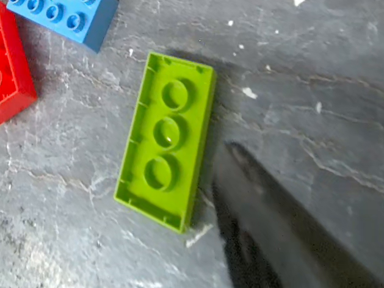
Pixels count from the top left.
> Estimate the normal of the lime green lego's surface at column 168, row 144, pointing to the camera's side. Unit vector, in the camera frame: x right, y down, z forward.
(-0.26, -0.11, -0.96)
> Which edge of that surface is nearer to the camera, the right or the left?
right
